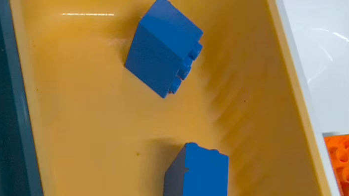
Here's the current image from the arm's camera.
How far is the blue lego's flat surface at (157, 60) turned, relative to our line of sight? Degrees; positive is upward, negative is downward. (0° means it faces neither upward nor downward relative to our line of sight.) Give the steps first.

Normal (right, down, forward): [-0.41, 0.48, -0.78]
Result: -28

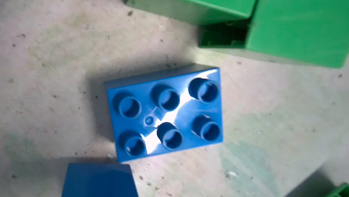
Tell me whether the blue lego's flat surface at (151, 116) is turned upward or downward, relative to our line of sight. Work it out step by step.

Normal (right, down, forward): [0.39, 0.25, -0.89]
Result: down

